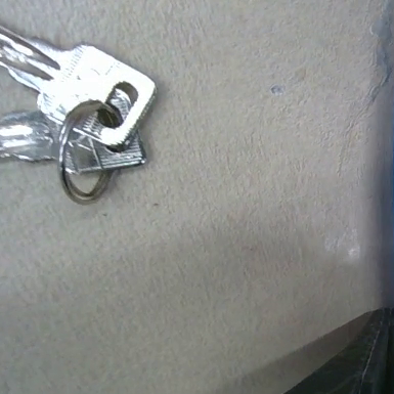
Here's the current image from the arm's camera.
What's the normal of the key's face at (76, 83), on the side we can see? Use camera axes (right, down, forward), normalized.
[0.01, 0.13, -0.99]
